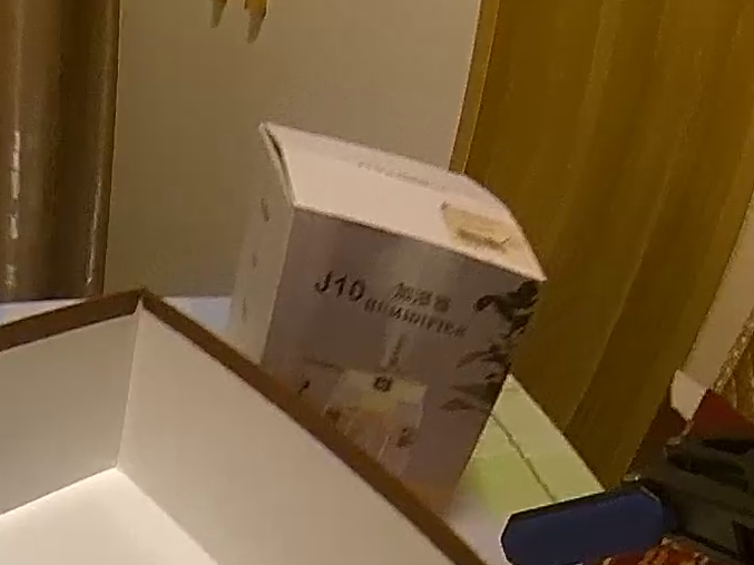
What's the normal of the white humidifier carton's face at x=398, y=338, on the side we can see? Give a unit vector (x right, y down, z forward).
(0.19, 0.46, -0.87)
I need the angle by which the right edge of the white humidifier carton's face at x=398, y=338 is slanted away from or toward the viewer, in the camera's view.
away by 13 deg
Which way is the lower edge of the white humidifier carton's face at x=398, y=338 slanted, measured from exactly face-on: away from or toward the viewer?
away
